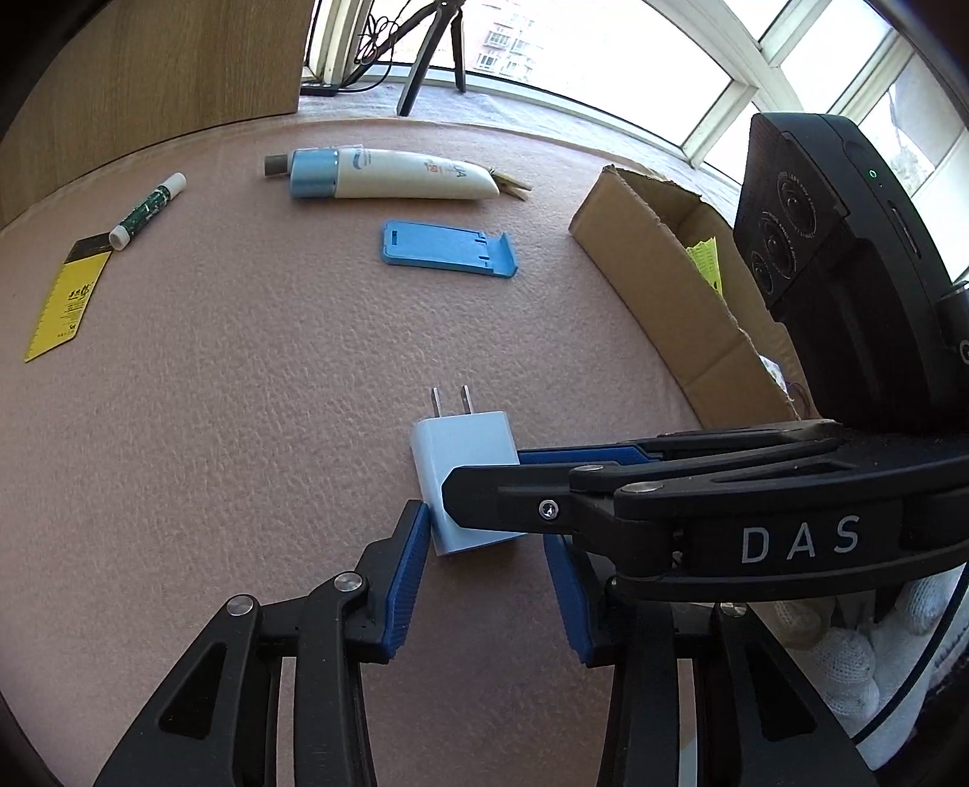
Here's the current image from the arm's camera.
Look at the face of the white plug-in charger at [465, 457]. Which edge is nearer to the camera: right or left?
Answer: Left
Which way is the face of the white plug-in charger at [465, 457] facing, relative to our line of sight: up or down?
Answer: Up
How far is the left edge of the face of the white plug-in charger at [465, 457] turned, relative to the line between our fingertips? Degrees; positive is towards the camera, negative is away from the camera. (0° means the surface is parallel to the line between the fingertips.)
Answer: 14
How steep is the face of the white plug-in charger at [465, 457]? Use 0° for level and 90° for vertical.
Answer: 6 degrees
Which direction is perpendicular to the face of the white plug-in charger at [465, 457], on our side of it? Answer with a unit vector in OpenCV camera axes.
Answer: [0.24, -0.44, -0.87]
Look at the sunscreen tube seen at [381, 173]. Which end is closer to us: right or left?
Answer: Left
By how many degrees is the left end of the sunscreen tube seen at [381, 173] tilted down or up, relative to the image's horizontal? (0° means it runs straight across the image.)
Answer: 3 degrees up
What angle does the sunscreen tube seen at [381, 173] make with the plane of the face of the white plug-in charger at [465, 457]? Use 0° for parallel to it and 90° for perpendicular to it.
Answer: 8 degrees
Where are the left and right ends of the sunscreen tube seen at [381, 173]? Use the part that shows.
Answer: [262, 175] and [499, 188]
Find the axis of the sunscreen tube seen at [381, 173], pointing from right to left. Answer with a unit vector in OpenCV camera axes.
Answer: [-0.89, 0.09, -0.45]
